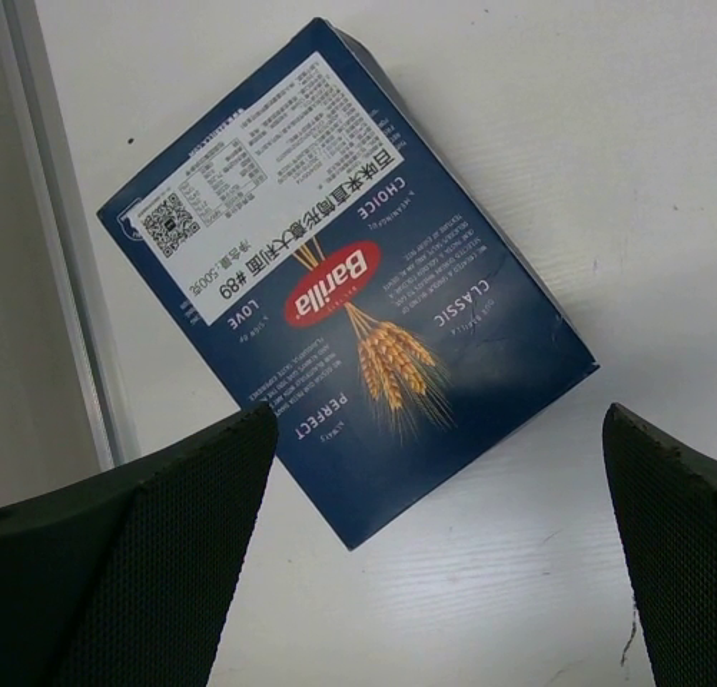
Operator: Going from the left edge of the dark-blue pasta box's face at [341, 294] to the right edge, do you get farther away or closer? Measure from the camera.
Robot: Closer
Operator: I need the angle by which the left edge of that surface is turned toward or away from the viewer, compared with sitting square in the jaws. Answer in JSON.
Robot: {"direction": "away", "degrees": 6}
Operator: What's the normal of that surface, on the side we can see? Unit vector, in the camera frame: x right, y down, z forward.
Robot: x=-0.28, y=0.01, z=-0.96
